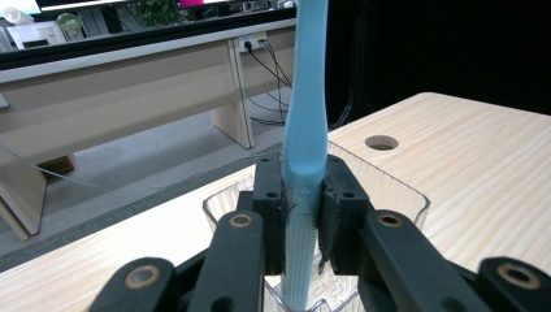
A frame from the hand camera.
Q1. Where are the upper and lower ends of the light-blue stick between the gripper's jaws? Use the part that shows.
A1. (314, 0) and (295, 310)

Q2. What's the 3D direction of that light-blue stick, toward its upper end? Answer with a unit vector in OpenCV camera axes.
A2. [0.02, -0.95, -0.31]

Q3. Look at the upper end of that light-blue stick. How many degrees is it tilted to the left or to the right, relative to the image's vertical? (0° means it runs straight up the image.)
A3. 3 degrees right

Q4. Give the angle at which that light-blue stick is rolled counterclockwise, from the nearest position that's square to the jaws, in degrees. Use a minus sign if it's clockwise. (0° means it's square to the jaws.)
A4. -1

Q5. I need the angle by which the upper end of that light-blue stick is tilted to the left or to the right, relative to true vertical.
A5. 7 degrees right

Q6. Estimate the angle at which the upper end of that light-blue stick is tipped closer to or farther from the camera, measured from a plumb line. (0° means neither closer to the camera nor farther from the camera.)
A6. 13 degrees farther

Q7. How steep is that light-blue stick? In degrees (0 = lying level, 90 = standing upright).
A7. 75 degrees

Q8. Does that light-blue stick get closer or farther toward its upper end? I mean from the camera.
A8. closer

